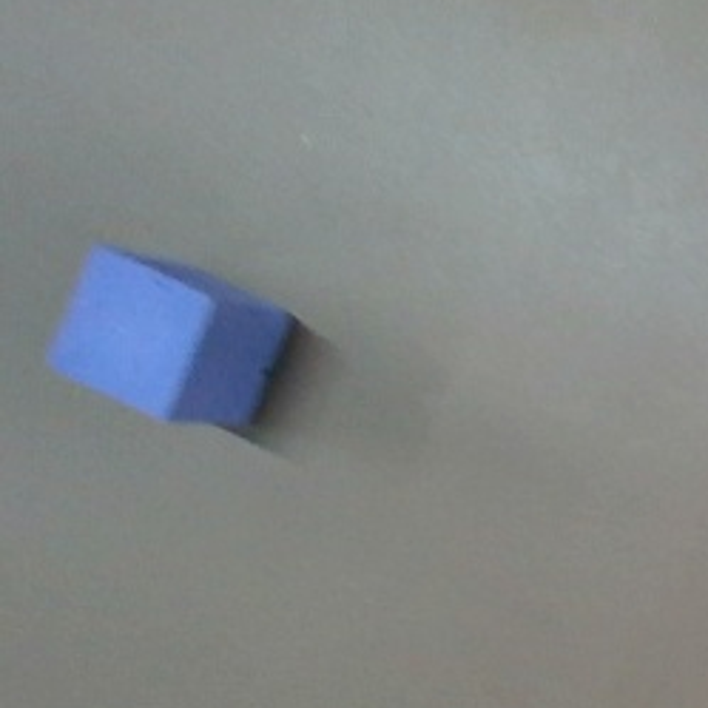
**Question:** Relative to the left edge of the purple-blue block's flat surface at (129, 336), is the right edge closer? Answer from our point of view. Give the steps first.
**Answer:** Normal (right, down, forward): x=-0.47, y=-0.05, z=-0.88
Result: yes

